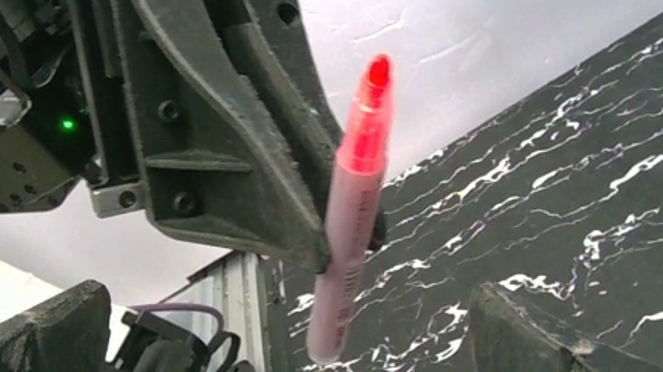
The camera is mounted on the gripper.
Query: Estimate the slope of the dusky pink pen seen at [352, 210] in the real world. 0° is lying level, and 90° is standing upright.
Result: 51°
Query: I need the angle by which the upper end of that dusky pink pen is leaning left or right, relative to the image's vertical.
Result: Right by 11°
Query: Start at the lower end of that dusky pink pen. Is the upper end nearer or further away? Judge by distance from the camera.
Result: Nearer
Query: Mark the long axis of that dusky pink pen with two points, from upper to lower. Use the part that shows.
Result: [381, 55] and [322, 364]
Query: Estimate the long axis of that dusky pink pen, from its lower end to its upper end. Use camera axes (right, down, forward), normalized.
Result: x=0.11, y=-0.74, z=-0.67
